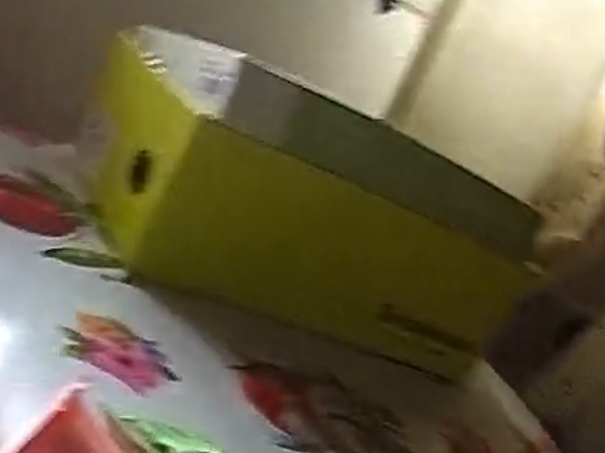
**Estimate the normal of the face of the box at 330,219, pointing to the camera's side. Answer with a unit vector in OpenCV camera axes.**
[0.38, 0.49, -0.78]

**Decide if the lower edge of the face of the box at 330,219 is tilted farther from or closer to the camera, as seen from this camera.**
farther

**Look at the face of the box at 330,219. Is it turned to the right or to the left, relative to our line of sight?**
right

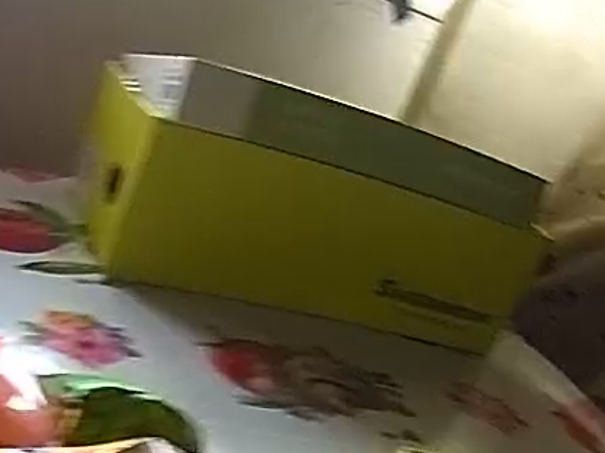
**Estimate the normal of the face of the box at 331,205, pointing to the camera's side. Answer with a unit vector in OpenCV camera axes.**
[0.33, 0.40, -0.86]

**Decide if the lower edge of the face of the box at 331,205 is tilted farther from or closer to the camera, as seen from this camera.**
farther

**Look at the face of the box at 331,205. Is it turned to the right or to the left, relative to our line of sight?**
right

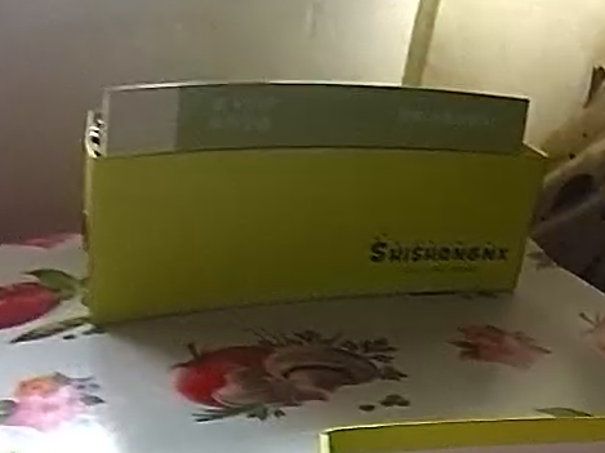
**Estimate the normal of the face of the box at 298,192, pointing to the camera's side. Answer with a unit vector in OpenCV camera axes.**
[0.26, 0.32, -0.91]

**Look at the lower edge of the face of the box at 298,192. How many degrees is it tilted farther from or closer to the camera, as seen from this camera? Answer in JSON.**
{"direction": "farther", "degrees": 17}

